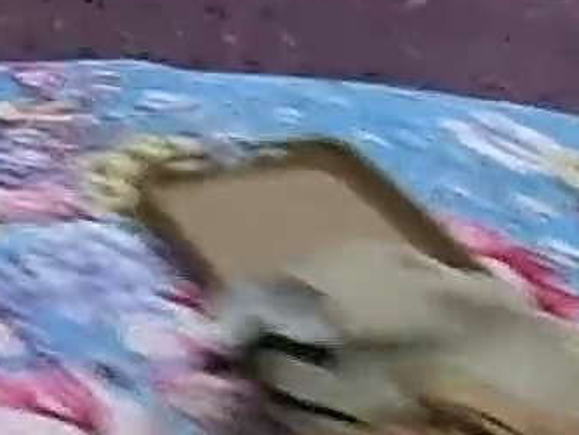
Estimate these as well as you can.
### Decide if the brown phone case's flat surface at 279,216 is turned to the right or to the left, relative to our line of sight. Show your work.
Normal (right, down, forward): x=0.13, y=-0.85, z=-0.51
Result: Right.

